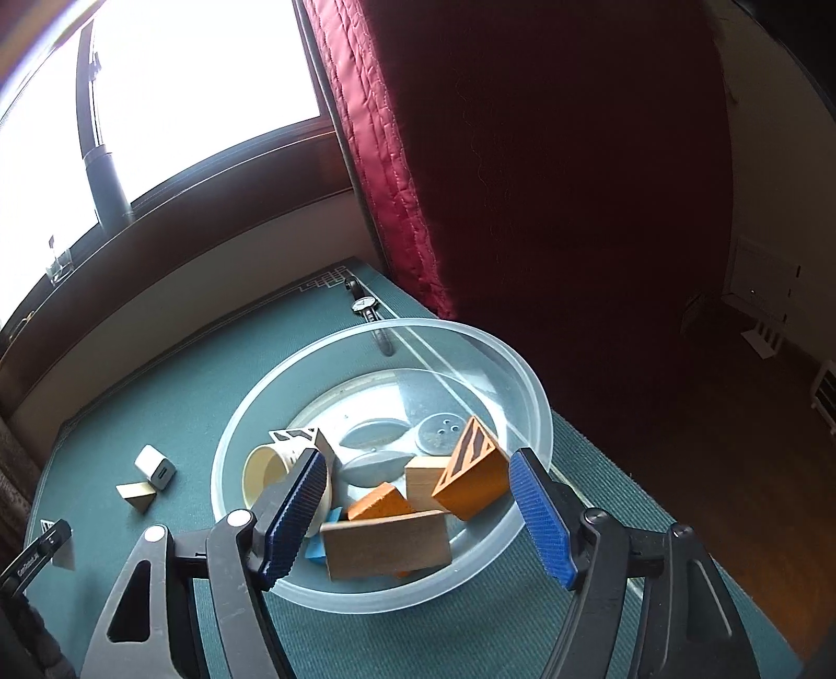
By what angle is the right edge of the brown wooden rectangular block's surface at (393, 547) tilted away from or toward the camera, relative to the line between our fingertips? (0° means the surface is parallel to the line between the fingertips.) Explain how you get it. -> Normal (right, down, forward): (0.15, -0.41, -0.90)
Line between the fingertips: (1.00, 0.00, 0.00)
Result: 9° away
